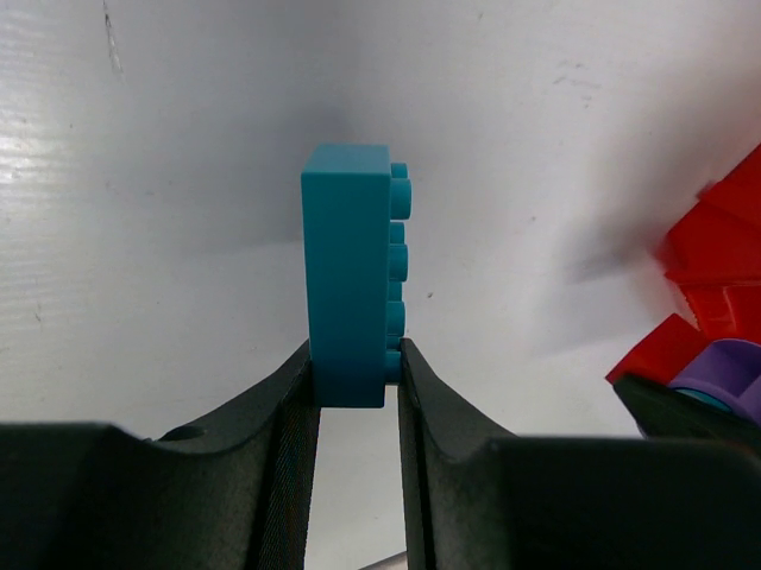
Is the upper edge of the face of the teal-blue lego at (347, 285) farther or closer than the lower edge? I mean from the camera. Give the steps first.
Normal (right, down, forward): (0.04, 0.45, -0.89)
Result: closer
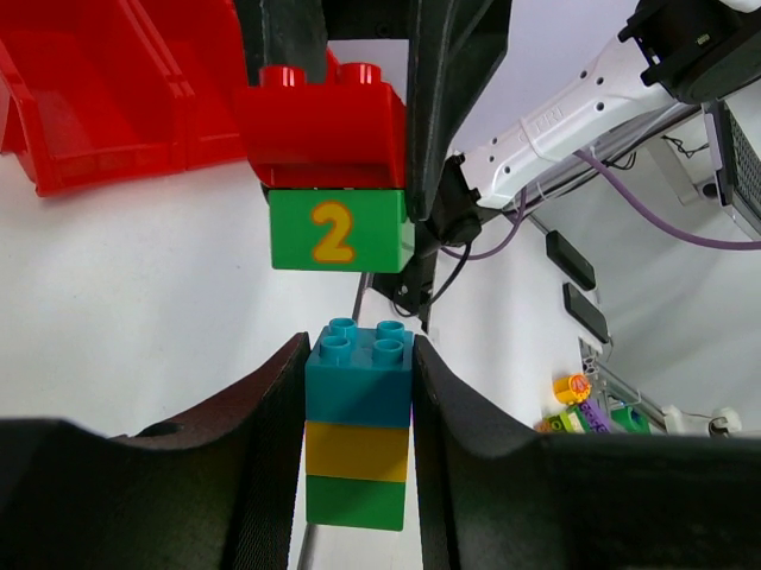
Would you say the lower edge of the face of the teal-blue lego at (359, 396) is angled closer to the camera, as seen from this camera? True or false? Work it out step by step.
Normal (right, down, forward): (-0.07, 0.34, -0.94)
Result: false
